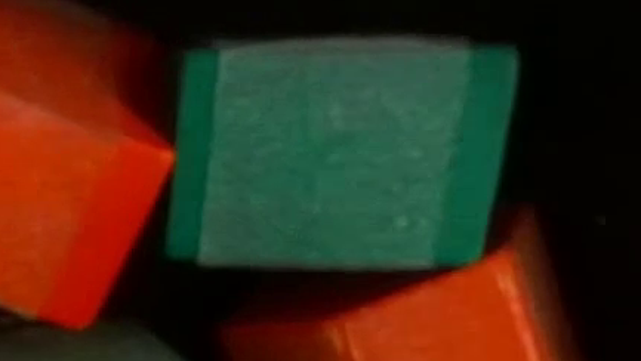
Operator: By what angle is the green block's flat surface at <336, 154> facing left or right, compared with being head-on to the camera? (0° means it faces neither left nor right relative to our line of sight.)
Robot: Right by 23 deg
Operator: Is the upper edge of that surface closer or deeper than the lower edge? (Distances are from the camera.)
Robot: Closer
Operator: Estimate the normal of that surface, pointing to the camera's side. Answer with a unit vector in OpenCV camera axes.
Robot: (0.38, 0.21, -0.90)
